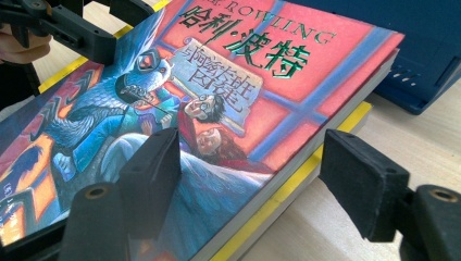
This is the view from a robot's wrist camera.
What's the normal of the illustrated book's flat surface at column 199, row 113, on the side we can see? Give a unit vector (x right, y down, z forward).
x=-0.24, y=-0.49, z=-0.84

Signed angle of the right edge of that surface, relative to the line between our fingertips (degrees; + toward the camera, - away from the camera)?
14

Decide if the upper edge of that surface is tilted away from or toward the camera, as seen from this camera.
Away.

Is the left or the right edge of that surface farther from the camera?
Left.

